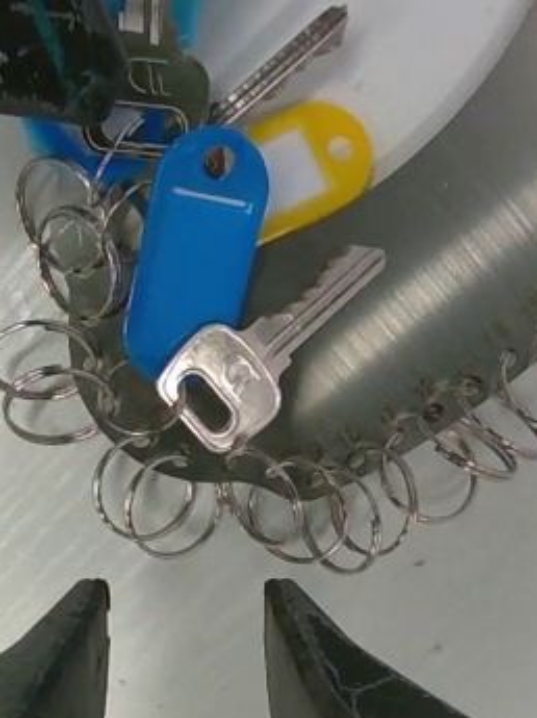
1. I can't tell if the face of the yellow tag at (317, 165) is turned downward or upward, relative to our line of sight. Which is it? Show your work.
Normal (right, down, forward): x=0.08, y=-0.07, z=-0.99
Result: Up
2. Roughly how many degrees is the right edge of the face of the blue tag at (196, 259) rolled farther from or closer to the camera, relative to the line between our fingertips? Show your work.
Normal (right, down, forward): x=0.31, y=0.27, z=-0.91
Line between the fingertips: x=1.00, y=0.01, z=0.09
Result: Farther by 13 deg
